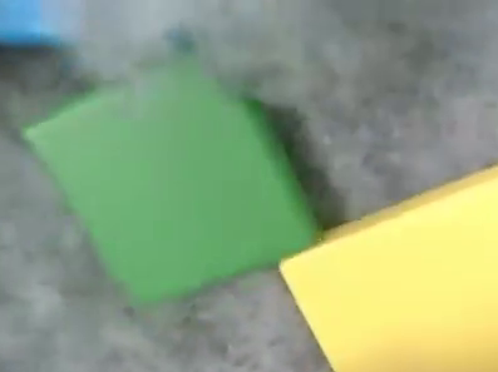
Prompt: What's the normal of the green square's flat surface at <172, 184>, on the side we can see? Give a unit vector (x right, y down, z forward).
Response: [-0.16, 0.21, -0.96]

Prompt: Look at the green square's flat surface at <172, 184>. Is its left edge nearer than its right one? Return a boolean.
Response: False

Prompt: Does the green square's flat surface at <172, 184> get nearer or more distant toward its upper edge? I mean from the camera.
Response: Nearer.

